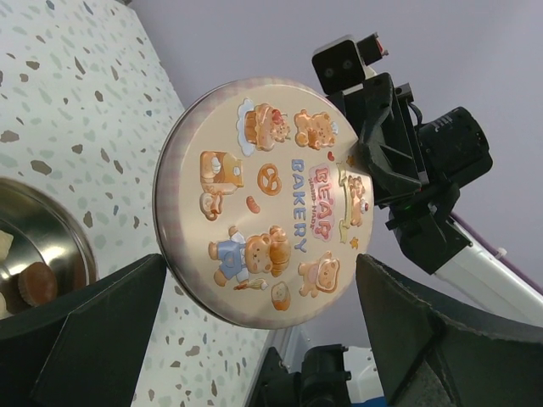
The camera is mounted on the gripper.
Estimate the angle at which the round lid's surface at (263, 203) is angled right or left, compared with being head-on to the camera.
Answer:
right by 34°
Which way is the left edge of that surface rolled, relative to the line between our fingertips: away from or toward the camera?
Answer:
toward the camera
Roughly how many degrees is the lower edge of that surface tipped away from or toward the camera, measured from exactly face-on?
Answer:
toward the camera by 2°
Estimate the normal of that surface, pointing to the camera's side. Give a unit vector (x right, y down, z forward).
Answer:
x=0.57, y=-0.03, z=-0.82
